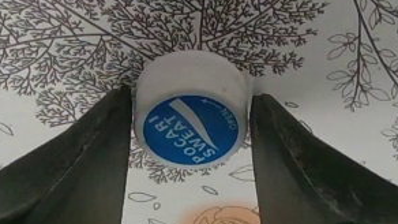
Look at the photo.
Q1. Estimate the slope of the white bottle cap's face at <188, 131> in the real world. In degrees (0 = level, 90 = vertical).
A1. 1 degree

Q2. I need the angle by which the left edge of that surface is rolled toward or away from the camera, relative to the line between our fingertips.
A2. 0 degrees

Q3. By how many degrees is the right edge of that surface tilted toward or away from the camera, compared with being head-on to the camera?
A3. toward by 2 degrees

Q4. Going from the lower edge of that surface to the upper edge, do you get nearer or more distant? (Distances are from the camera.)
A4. nearer

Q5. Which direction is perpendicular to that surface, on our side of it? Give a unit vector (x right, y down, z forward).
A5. (-0.01, 0.66, -0.75)

